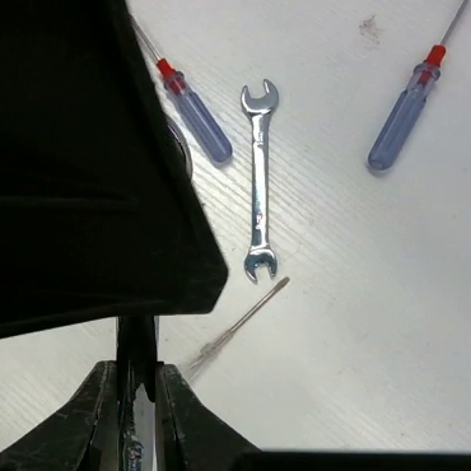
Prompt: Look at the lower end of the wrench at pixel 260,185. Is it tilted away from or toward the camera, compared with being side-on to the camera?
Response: toward

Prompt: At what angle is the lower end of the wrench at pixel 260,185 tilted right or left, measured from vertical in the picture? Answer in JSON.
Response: {"direction": "none", "degrees": 0}

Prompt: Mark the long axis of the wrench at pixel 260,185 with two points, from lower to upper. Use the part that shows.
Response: 260,283 and 259,80

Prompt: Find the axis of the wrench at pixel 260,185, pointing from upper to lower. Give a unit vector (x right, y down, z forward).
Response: x=0.01, y=0.97, z=-0.23

